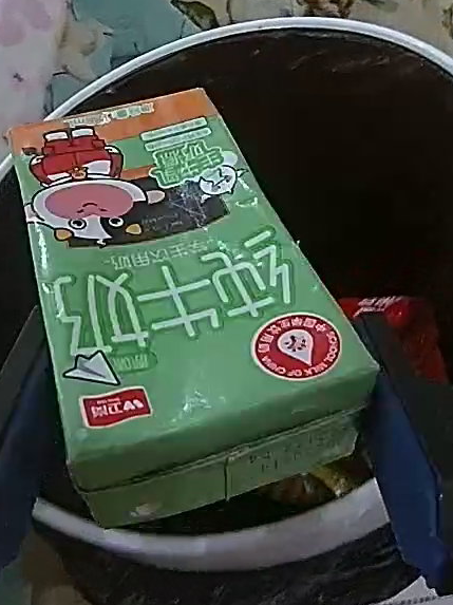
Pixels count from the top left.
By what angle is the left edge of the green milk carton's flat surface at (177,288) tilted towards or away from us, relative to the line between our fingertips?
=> 3 degrees away
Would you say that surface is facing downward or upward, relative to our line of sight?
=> up
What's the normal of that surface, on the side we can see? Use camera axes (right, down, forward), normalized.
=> [-0.02, -0.62, -0.79]
